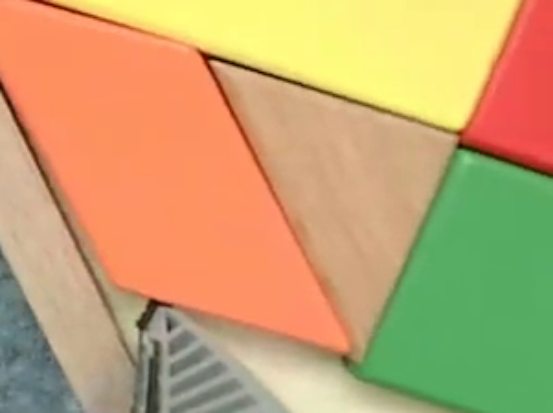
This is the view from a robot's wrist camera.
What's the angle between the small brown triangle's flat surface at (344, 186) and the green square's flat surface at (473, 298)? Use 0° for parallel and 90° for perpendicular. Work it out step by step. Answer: Normal (right, down, forward): (0.22, 0.24, -0.94)
Other normal: (0.21, 0.20, -0.96)
Result: 3 degrees
